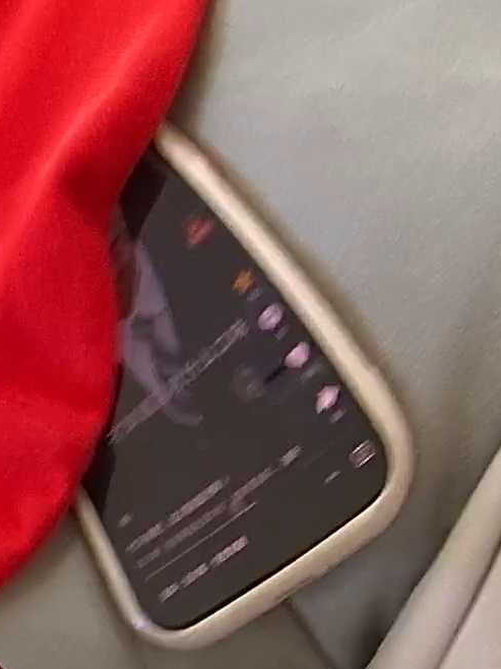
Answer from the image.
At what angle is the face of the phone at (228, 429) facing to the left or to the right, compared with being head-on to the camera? left by 26°
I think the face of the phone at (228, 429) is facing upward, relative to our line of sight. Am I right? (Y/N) Y
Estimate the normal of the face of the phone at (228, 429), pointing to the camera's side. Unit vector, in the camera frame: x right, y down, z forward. [-0.41, -0.25, -0.88]
